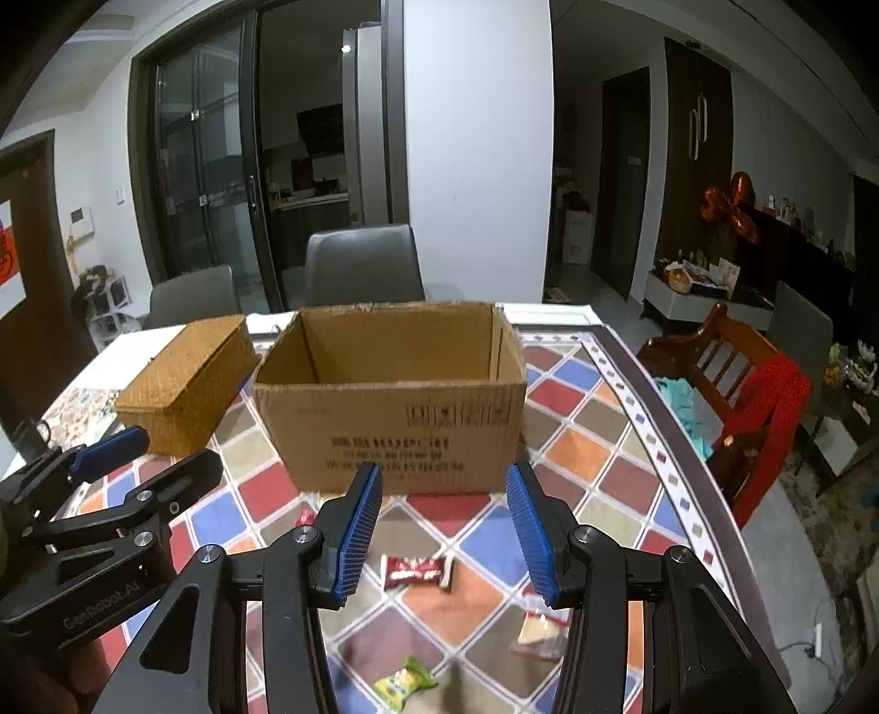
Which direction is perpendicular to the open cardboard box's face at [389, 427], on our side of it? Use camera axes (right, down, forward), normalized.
[0.00, 0.56, -0.83]
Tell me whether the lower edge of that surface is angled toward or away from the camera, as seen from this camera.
away
